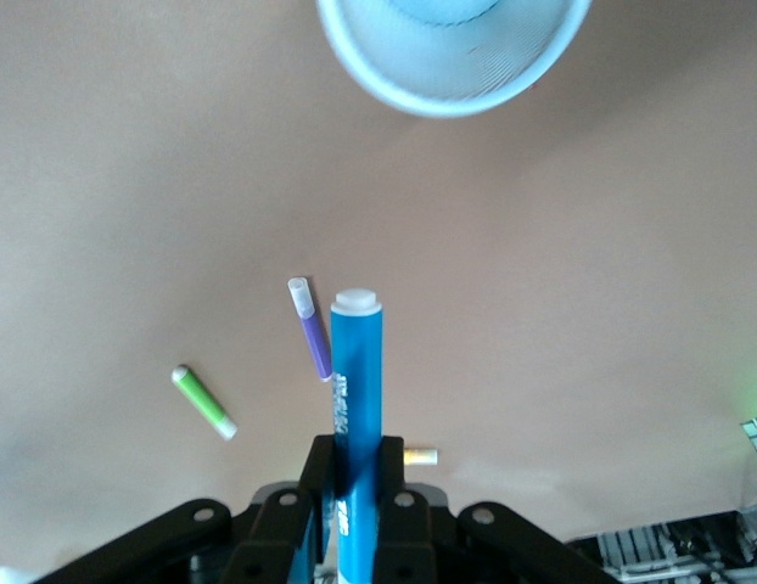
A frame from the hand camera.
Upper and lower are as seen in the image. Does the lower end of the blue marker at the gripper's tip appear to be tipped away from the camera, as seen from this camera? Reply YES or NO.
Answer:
YES
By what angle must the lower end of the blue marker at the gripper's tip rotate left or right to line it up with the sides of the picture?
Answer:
0°
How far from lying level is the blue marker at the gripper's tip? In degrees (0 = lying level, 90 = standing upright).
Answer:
32°
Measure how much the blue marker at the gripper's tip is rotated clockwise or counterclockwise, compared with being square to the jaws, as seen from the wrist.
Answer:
2° clockwise
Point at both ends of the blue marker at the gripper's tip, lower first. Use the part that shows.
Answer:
(356, 583) and (356, 290)
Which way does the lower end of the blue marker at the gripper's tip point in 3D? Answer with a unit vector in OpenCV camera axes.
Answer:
x=-0.01, y=0.97, z=0.23
